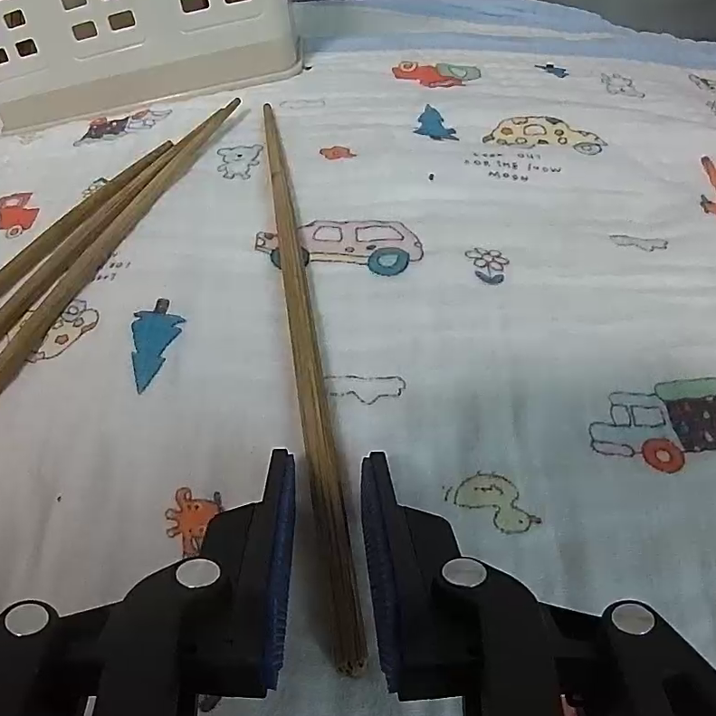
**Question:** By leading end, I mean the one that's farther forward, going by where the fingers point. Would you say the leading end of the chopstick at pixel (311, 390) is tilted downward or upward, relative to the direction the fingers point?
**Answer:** Up.

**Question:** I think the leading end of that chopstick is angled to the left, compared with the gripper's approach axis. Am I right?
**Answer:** Yes.

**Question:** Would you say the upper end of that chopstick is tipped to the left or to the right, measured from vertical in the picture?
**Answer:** Left.

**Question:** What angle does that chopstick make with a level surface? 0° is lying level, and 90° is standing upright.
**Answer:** 1°.

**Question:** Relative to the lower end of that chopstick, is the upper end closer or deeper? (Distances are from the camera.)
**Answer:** Deeper.

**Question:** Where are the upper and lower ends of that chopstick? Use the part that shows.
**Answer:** (269, 104) and (357, 675)

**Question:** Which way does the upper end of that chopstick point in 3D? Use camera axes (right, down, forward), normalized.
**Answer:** (-0.18, -0.79, 0.59)

